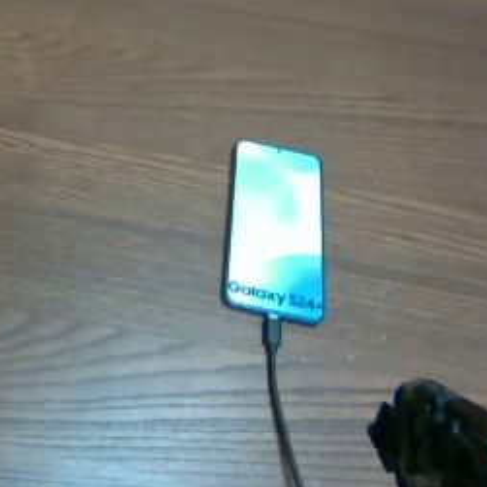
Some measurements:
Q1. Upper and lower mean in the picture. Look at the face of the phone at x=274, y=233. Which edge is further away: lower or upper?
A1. Upper

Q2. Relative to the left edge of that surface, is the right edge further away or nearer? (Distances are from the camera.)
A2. Further away

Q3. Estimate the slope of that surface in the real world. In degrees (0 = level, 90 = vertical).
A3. 1°

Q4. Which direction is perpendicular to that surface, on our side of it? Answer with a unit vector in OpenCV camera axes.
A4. x=0.32, y=-0.48, z=-0.82

